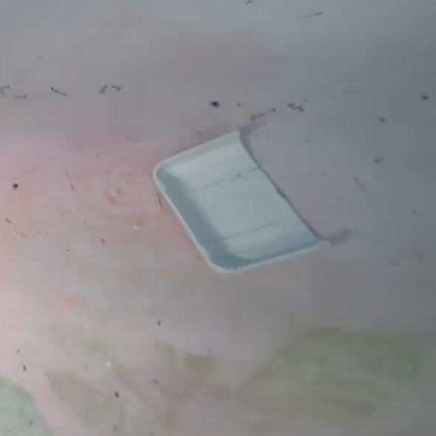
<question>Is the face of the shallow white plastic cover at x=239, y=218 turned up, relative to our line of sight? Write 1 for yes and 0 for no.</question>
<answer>1</answer>
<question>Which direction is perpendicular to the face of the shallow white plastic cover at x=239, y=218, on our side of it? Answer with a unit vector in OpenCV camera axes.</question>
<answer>x=-0.01, y=-0.33, z=-0.95</answer>
